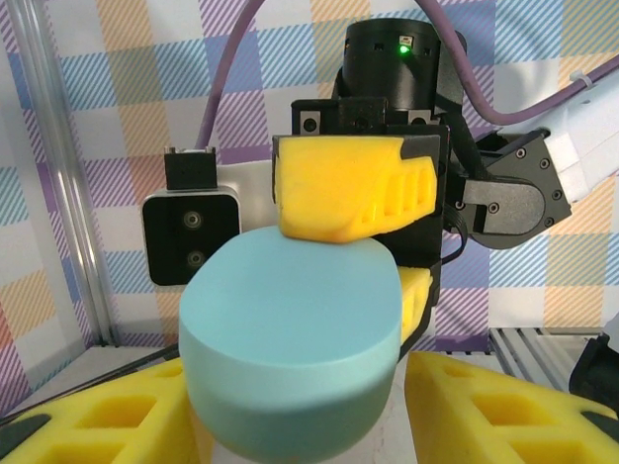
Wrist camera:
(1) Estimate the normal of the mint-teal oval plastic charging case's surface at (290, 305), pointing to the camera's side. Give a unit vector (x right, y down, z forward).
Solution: [0.05, -0.91, -0.40]
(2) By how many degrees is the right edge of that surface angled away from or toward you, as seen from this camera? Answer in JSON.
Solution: {"direction": "away", "degrees": 3}
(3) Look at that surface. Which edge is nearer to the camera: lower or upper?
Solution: lower
